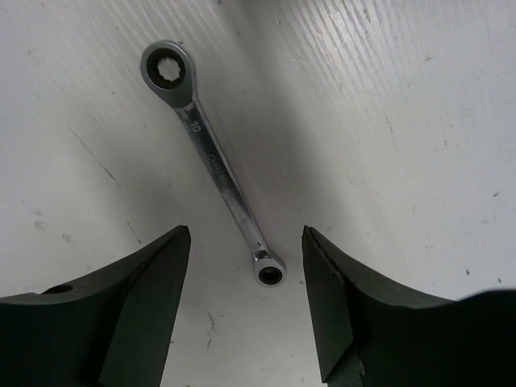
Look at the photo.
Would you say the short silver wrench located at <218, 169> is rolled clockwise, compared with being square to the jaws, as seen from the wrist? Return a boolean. false
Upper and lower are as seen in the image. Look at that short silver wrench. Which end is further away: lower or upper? the lower end
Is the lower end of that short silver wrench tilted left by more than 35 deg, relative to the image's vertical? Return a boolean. false
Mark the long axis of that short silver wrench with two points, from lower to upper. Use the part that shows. <277, 284> and <154, 42>
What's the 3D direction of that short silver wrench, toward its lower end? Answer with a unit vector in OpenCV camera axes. (0.38, 0.82, 0.43)
